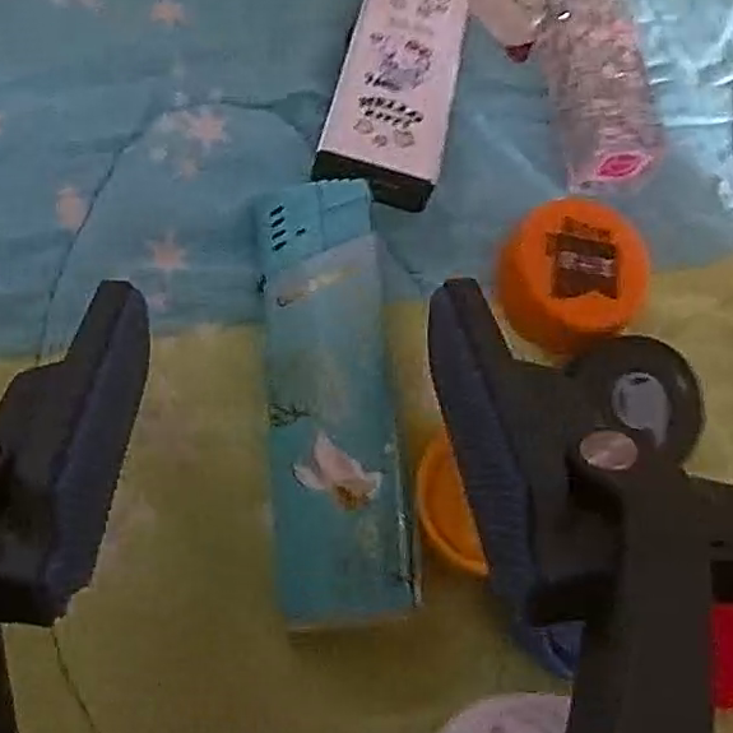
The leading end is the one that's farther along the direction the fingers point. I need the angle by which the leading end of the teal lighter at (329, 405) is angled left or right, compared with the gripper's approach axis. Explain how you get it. Ends: upper (305, 183); lower (353, 625)
Axis, lower to upper (right, down, forward): [-0.13, -0.94, 0.30]
Fingers: [-0.10, -0.57, 0.81]
Result: left by 6°
